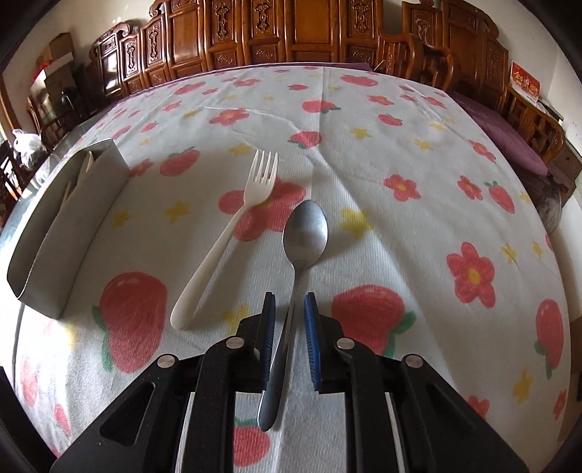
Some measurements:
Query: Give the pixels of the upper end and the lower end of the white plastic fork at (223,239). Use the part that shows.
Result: (278,154) and (175,328)
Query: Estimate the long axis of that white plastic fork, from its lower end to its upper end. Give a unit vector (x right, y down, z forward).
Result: (0.37, -0.80, 0.48)
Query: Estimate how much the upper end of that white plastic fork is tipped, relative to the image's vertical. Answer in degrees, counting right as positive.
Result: 31
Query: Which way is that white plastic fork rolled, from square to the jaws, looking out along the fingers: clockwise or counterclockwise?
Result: clockwise
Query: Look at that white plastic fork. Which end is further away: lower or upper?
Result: the upper end
